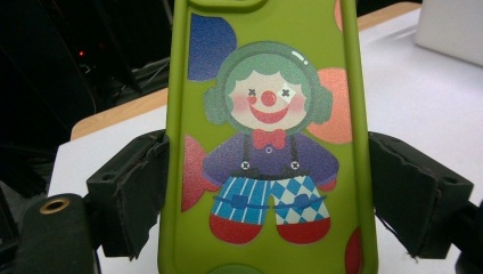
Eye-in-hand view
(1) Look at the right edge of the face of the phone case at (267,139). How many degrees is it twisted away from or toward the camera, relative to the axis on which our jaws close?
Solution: 0°.
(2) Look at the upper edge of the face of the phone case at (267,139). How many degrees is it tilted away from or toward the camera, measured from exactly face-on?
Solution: 10° away from the camera.
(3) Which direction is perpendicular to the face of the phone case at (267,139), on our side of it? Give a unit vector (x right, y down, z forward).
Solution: x=-0.01, y=-0.18, z=-0.98
